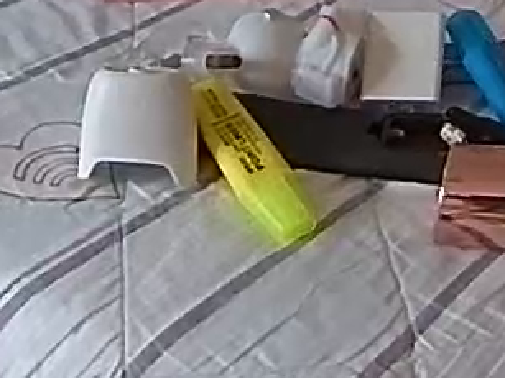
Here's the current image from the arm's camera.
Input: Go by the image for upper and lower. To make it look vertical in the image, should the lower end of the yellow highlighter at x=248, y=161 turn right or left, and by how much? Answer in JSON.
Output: {"turn": "left", "degrees": 33}
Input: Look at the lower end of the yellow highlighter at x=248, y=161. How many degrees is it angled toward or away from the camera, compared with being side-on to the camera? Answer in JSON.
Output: {"direction": "toward", "degrees": 37}
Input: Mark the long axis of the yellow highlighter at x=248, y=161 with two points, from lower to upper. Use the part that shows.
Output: x=300, y=240 and x=197, y=81
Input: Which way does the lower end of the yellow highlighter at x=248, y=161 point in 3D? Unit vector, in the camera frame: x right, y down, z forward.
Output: [0.42, 0.70, -0.58]
